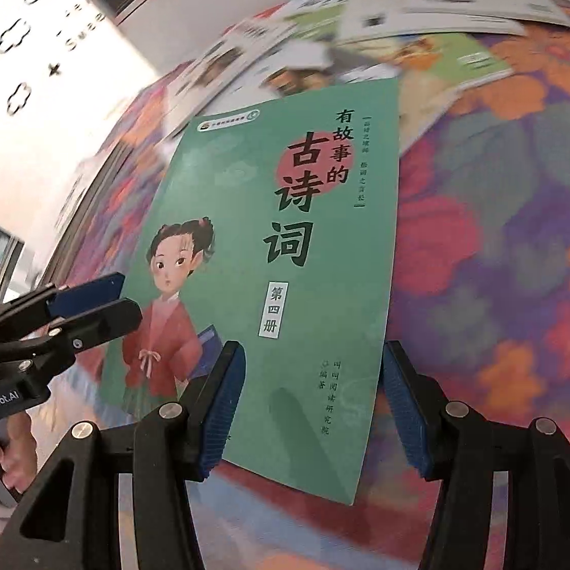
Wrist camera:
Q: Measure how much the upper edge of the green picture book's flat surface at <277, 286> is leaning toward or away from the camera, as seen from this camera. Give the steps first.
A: Normal (right, down, forward): x=-0.45, y=-0.29, z=-0.84
Result: Away by 19 degrees
